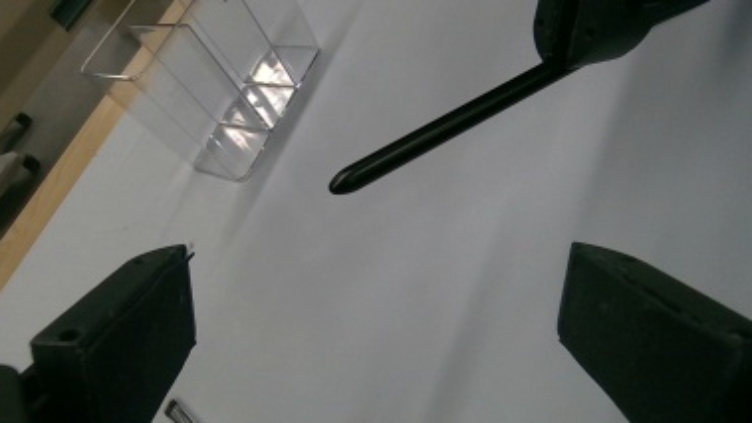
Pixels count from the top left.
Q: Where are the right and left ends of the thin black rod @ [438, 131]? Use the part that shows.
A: [568, 61] and [330, 190]
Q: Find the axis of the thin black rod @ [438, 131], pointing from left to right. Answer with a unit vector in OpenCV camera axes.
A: x=0.85, y=-0.47, z=0.23
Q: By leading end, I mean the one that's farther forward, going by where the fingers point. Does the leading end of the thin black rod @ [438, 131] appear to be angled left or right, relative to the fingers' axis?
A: right
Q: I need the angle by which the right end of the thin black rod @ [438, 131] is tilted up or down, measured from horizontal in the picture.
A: up by 29°
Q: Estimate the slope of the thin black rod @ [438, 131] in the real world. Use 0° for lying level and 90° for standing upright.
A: 13°
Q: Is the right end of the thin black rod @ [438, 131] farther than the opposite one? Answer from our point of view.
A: yep
